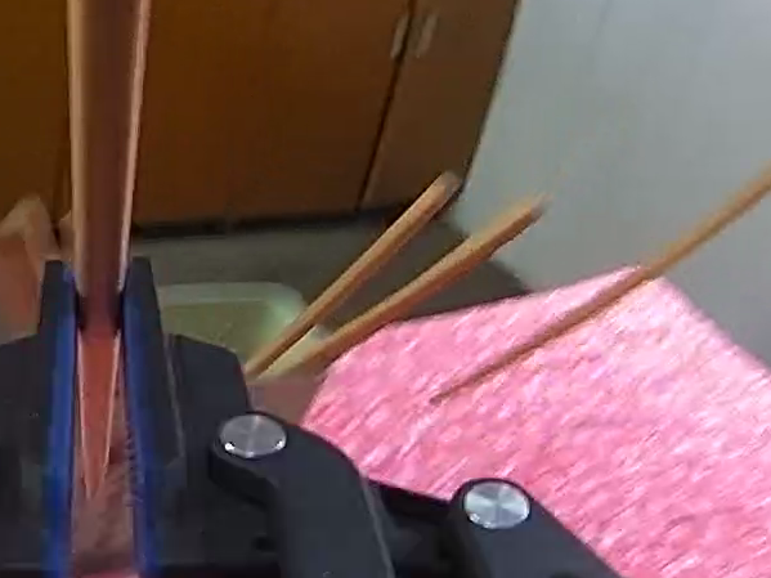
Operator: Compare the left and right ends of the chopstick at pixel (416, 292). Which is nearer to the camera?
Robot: the right end
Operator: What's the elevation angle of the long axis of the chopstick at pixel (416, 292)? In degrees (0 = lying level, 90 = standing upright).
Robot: 59 deg
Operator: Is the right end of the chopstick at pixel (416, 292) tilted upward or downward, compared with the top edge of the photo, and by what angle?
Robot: 34 deg upward
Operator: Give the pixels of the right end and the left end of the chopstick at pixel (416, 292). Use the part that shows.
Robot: (546, 198) and (280, 379)
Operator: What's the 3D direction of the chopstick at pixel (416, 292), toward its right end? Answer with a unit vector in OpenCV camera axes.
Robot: [0.75, -0.50, -0.44]
